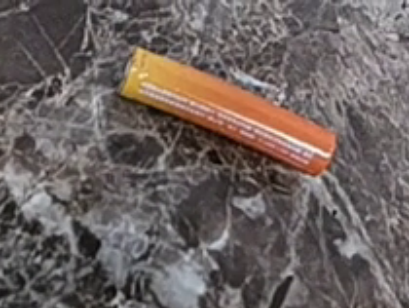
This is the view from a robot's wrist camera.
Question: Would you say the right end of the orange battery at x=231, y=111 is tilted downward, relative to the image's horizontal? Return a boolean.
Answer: true

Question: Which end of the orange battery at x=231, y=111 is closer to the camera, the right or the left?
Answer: left

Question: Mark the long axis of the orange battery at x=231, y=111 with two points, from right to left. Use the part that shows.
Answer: x=331, y=160 and x=128, y=68

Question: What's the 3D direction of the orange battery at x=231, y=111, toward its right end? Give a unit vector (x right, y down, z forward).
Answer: [0.90, 0.39, 0.19]

